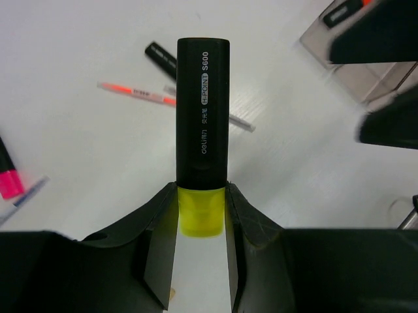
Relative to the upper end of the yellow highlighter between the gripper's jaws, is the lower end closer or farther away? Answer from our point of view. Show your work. Ends: lower (201, 237); upper (202, 37)
Axis, upper to lower (right, down, forward): [-0.01, 0.96, 0.29]
Result: farther away
